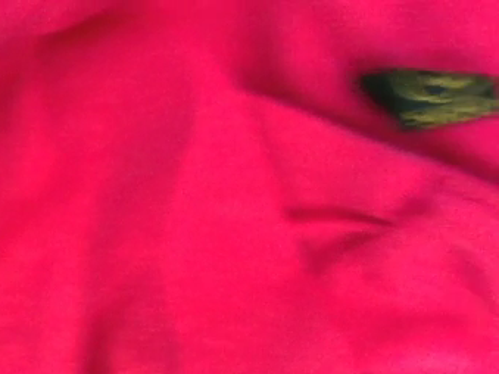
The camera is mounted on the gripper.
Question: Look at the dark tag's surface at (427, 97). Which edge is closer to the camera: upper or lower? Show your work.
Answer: Normal (right, down, forward): x=0.05, y=0.37, z=-0.93
Result: upper

